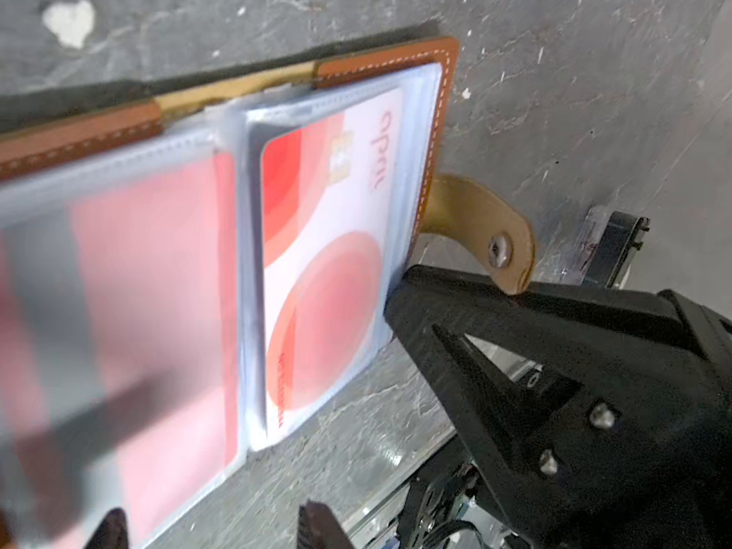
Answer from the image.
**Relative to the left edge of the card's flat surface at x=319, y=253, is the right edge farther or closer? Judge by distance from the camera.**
Farther.

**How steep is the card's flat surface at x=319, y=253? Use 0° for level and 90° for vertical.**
2 degrees.

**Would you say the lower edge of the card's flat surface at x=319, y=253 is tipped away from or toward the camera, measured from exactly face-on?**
Away.

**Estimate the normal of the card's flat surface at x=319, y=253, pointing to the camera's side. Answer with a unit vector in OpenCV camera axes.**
[0.82, 0.37, -0.44]

